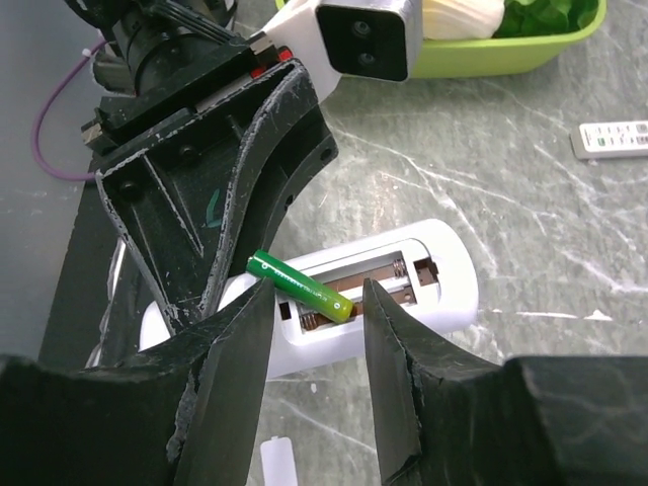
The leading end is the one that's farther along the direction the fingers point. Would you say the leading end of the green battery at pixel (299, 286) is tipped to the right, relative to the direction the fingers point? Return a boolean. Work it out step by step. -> Ends: left (249, 257); right (350, 315)
Axis, right to left (right, down, forward): x=-0.87, y=-0.48, z=0.12
Fingers: x=0.02, y=-0.77, z=0.64
Result: False
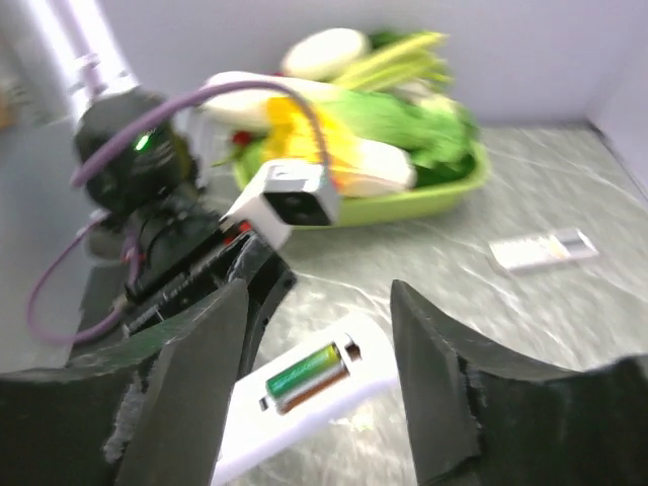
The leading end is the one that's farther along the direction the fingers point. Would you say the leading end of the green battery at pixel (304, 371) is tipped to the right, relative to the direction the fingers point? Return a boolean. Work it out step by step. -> Ends: right (339, 352); left (267, 391)
Axis, left to right (right, down, forward): x=0.88, y=-0.48, z=-0.02
Fingers: x=0.02, y=-0.77, z=0.64
Result: True
